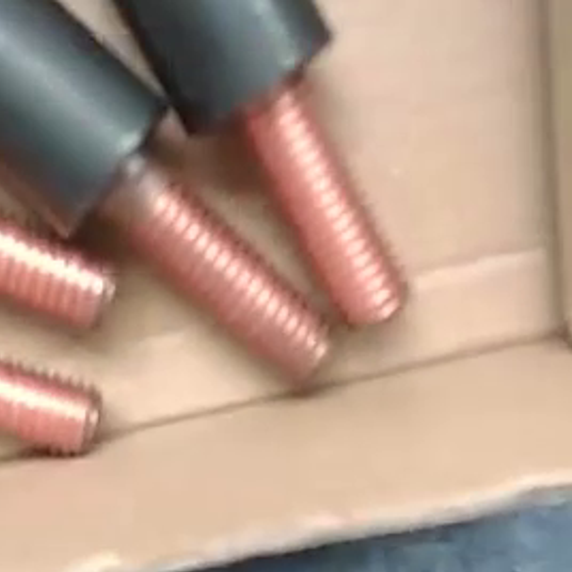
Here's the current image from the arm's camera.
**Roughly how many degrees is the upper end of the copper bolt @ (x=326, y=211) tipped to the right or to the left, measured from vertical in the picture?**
28° left

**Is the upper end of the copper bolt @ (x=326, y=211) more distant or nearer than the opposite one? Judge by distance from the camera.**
nearer

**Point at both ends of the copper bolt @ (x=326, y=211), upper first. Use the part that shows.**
(x=266, y=96) and (x=383, y=321)

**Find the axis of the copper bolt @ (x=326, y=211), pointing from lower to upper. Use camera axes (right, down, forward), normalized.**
x=-0.49, y=-0.85, z=-0.21

